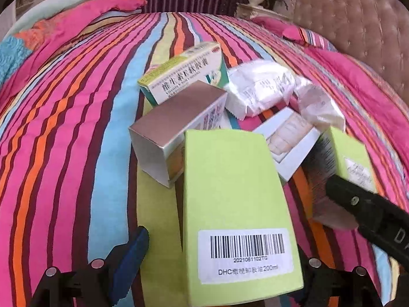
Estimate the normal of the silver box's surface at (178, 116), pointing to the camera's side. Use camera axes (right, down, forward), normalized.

x=0.13, y=-0.60, z=-0.79

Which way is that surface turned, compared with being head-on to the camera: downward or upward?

Upward

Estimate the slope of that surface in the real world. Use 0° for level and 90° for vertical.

2 degrees

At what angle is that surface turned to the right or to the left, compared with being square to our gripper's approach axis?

9 degrees to the right

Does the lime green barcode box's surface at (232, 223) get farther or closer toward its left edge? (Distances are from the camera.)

Closer

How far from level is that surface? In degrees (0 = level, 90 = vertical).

2 degrees

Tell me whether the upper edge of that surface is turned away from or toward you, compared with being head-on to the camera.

Away from me

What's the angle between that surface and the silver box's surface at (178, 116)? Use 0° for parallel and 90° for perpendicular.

3 degrees

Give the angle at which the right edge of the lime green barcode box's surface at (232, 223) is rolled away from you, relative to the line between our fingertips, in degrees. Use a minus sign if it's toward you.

6

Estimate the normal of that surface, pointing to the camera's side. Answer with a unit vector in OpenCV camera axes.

x=0.12, y=-0.65, z=-0.75

